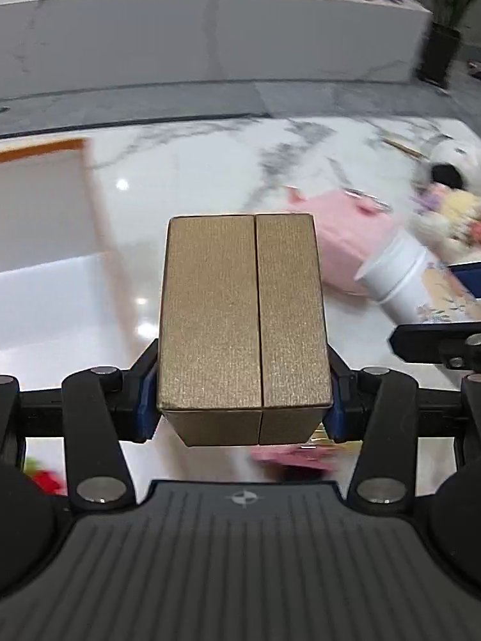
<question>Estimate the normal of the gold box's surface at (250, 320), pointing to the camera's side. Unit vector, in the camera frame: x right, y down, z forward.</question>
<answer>(-0.02, -0.41, -0.91)</answer>
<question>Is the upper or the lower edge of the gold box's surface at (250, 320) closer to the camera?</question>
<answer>lower</answer>
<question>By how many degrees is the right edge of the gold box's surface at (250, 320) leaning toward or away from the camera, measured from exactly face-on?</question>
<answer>0°</answer>
